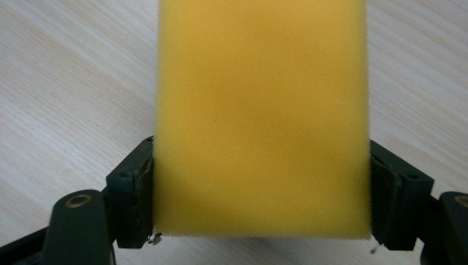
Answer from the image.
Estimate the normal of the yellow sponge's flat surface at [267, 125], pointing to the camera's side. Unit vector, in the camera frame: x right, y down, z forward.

x=-0.01, y=-0.03, z=-1.00

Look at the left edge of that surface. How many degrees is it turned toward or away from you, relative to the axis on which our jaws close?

1 degree away

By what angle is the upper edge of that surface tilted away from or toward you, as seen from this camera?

3 degrees away

